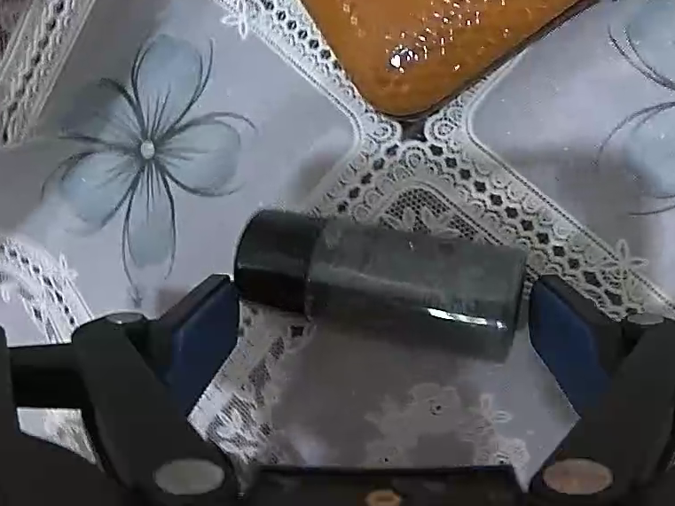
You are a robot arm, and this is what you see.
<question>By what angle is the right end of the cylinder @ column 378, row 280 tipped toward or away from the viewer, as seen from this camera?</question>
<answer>13 deg toward.</answer>
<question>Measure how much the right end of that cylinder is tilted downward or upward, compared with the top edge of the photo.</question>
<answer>12 deg down.</answer>
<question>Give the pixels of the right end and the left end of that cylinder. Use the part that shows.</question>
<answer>column 521, row 308 and column 237, row 248</answer>
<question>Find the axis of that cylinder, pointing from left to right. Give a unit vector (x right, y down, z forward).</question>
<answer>(0.94, 0.20, -0.28)</answer>
